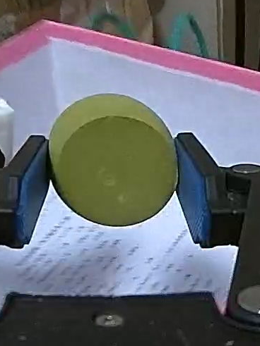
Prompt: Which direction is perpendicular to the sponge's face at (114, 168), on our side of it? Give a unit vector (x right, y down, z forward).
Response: x=0.06, y=0.32, z=-0.95

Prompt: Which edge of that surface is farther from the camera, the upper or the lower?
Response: the lower edge

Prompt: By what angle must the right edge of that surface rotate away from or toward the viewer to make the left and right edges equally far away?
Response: turn it 2 degrees toward the viewer

